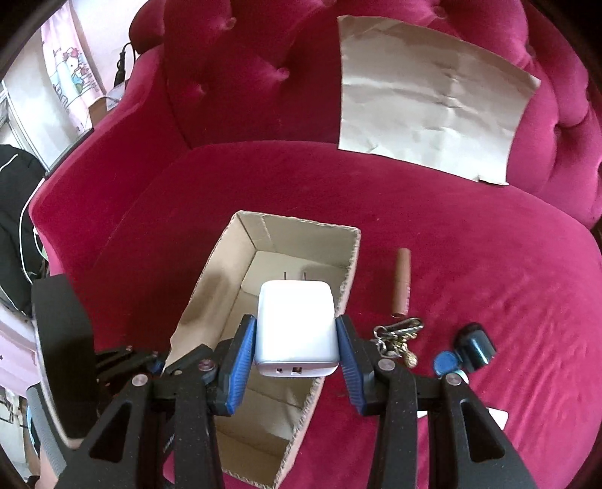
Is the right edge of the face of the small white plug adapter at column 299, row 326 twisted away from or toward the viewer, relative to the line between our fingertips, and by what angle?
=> 1° toward the viewer
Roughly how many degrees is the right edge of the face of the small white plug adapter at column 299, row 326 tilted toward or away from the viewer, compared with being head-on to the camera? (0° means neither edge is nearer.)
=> 0°
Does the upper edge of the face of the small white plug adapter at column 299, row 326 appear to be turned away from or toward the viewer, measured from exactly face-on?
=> away from the viewer
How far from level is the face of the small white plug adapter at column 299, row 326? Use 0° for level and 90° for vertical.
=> 15°
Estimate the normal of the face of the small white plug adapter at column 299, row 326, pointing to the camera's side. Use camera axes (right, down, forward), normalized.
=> (0.00, -0.73, -0.68)
